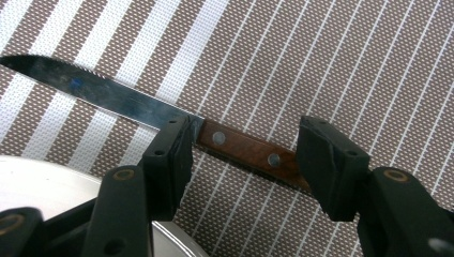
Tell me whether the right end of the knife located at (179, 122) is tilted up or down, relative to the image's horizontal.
Down.
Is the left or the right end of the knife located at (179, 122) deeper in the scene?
The left end.
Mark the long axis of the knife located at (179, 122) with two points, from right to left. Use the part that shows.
(313, 177) and (3, 51)
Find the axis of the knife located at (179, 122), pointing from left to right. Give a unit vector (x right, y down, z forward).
x=0.93, y=0.37, z=-0.07
